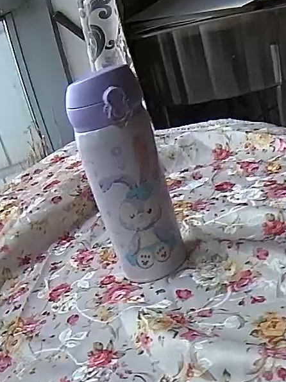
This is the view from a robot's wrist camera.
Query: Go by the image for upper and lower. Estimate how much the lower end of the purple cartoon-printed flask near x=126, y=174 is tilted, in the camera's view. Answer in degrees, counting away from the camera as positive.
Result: 20
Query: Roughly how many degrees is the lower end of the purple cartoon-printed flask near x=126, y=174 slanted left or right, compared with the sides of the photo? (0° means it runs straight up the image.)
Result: 16 degrees right
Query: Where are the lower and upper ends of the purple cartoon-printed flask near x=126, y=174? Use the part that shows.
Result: x=158, y=278 and x=98, y=70
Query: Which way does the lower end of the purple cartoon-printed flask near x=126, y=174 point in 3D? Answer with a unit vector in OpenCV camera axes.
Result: [0.27, 0.89, 0.37]
